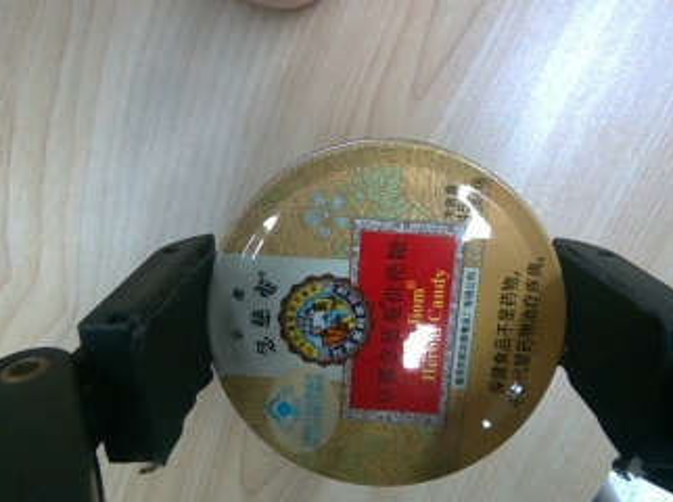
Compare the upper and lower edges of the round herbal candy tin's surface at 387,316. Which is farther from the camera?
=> Lower
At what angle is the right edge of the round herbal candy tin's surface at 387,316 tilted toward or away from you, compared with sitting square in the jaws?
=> 3 deg toward
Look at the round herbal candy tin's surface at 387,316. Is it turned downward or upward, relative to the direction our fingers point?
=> Up
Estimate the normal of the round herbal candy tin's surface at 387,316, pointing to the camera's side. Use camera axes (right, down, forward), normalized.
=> (-0.06, 0.16, -0.99)
